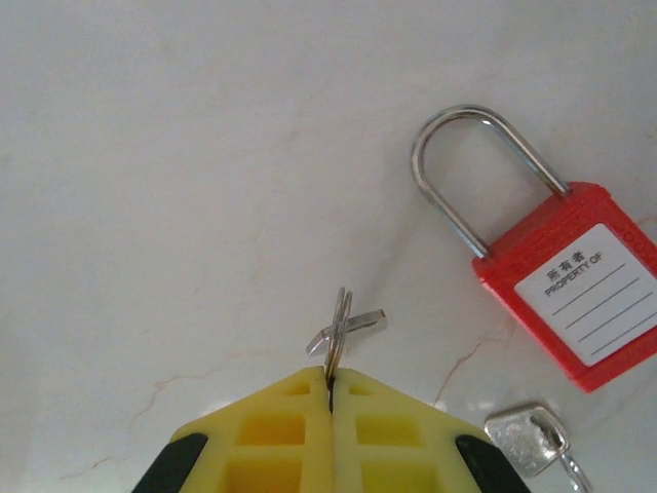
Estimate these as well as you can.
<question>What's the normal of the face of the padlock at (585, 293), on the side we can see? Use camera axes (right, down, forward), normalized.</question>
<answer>x=-0.23, y=0.19, z=-0.95</answer>
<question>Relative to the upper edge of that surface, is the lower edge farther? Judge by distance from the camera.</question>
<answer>Yes.</answer>
